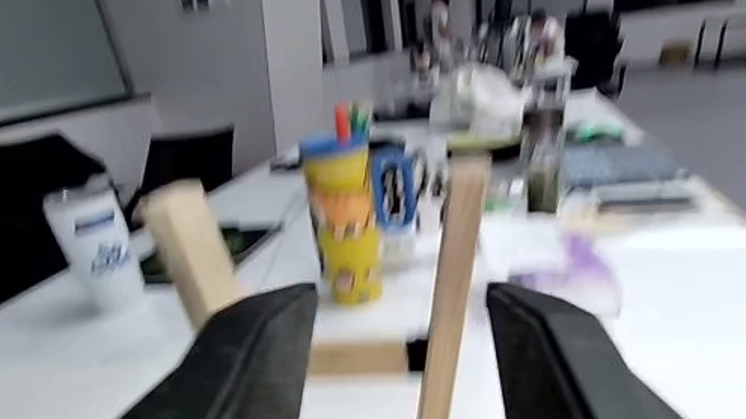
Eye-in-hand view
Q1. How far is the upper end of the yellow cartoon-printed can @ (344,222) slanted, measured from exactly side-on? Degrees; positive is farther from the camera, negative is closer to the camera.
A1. -20

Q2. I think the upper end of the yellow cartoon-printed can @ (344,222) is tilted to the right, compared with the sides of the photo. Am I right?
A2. nope

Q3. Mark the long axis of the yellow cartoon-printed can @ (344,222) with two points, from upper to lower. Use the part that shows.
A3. (328,136) and (360,303)

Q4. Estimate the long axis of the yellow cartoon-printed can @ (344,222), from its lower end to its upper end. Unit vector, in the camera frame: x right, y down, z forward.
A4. [-0.15, -0.94, -0.31]

